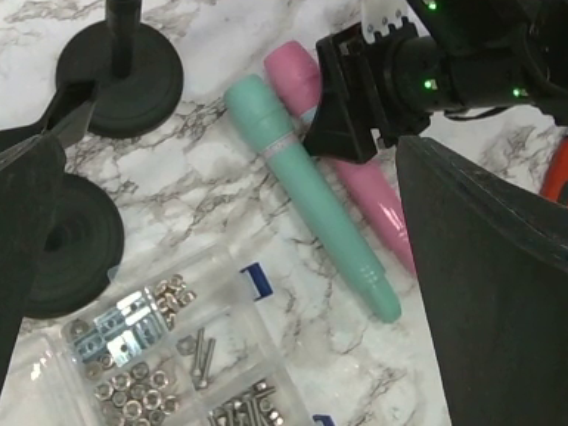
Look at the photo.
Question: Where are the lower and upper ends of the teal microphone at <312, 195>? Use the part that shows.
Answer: <398, 317> and <234, 84>

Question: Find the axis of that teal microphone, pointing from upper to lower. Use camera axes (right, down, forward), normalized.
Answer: (0.58, 0.81, 0.07)

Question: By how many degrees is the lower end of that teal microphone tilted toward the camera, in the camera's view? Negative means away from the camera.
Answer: -5

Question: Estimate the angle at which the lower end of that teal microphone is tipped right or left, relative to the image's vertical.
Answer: Right by 35°.

